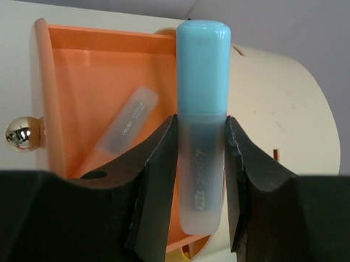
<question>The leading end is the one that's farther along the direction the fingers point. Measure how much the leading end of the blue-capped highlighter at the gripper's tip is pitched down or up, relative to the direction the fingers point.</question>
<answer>60 deg up.</answer>
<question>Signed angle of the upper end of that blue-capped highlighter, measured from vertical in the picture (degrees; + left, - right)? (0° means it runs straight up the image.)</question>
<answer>0</answer>
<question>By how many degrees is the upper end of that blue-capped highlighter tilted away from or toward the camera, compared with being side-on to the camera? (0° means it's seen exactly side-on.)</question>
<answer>31 deg toward the camera.</answer>
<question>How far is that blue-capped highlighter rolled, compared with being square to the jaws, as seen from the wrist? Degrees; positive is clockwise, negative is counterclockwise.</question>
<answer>1</answer>
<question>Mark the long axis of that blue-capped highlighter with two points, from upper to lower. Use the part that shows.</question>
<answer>(201, 20) and (201, 234)</answer>
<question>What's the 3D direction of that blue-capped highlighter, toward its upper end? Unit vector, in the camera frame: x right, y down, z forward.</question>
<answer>(-0.04, -0.88, -0.48)</answer>
